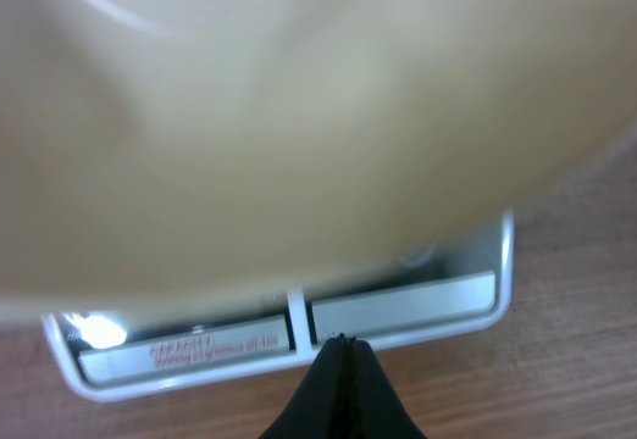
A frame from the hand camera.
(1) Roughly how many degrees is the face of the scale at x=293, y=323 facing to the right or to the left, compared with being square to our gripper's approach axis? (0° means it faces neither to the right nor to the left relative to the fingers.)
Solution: 10 degrees right
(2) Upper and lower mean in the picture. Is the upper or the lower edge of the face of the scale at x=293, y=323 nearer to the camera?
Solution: upper
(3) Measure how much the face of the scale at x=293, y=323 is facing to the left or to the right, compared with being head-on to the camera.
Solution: 2 degrees right
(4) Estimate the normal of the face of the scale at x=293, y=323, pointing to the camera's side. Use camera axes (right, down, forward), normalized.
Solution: x=0.09, y=0.29, z=-0.95
